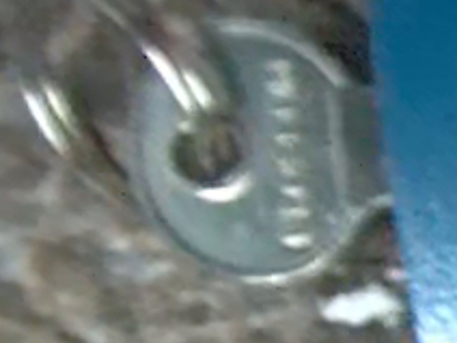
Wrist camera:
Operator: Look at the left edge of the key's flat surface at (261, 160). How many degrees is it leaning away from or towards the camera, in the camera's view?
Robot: Away from the camera by 30 degrees
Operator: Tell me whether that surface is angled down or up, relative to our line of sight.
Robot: Up
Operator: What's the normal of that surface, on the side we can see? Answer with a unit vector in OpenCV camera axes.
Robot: x=-0.51, y=-0.16, z=-0.85
